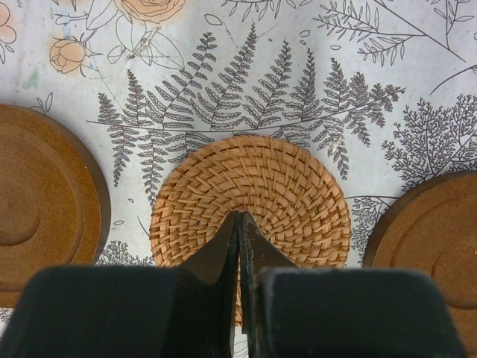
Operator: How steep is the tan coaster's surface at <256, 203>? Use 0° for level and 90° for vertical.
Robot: 1°.
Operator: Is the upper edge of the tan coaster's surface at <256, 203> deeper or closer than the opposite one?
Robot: Closer.
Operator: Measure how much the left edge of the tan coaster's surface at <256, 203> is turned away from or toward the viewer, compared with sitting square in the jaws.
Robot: Away by 1°.
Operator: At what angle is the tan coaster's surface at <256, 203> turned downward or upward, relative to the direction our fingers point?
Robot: Up by 41°.
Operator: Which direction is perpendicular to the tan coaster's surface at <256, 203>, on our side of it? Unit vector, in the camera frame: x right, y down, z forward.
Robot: x=-0.04, y=0.15, z=-0.99
